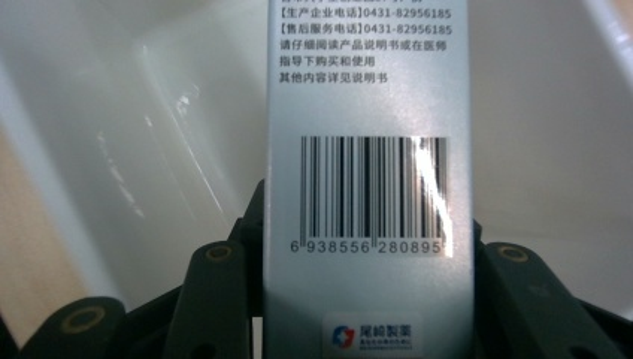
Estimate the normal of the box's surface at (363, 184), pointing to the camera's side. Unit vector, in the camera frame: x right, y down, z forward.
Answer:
[0.00, -0.05, -1.00]
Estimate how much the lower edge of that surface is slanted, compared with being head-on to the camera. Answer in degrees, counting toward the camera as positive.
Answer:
2
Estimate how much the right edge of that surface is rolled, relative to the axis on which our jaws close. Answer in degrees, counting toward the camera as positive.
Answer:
1
